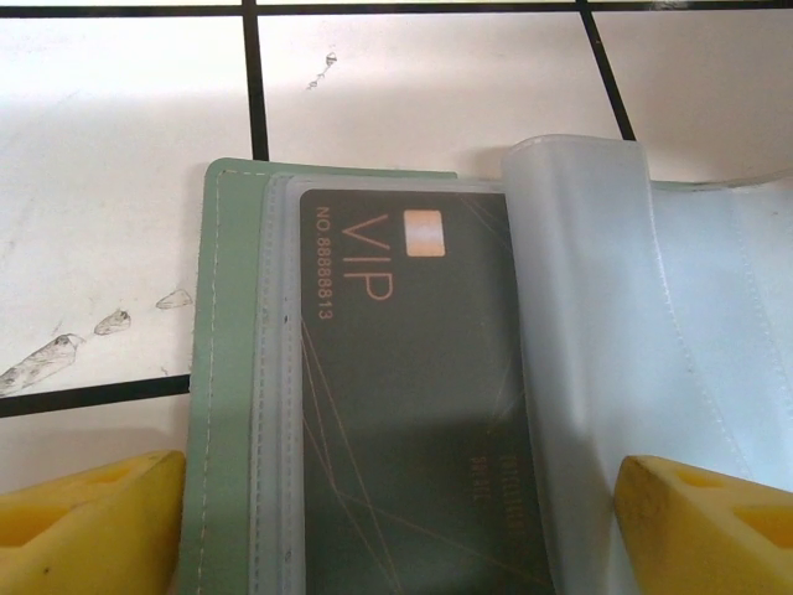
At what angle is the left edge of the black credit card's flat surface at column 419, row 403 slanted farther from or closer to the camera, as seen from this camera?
Closer to the camera by 11°

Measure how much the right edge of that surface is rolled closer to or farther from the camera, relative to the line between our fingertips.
Farther from the camera by 8°

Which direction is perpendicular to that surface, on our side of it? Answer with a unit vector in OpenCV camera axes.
x=0.14, y=-0.31, z=-0.94

